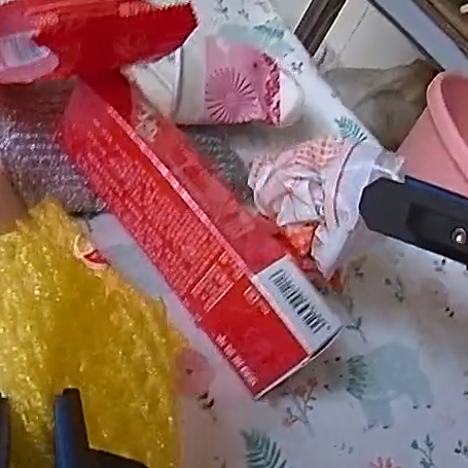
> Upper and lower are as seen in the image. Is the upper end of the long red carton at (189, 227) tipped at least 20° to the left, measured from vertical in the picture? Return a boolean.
true
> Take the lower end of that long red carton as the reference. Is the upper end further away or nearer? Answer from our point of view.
further away
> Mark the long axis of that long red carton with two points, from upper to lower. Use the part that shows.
(72, 90) and (300, 368)
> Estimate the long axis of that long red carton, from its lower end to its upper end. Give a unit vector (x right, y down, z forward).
x=-0.63, y=-0.76, z=0.16
